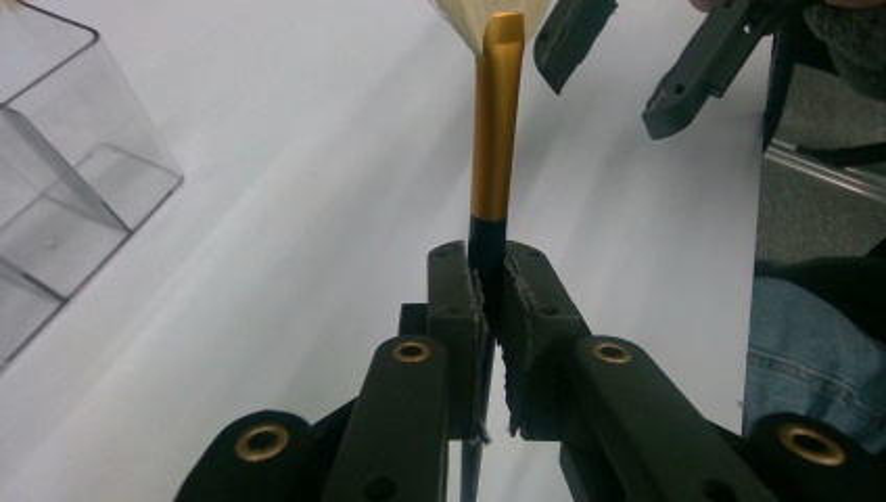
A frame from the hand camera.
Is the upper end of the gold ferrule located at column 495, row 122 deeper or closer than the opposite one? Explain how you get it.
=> Ends: upper column 500, row 13; lower column 490, row 220
Axis, lower to upper (right, down, forward): x=-0.02, y=-0.83, z=-0.55
Result: Closer
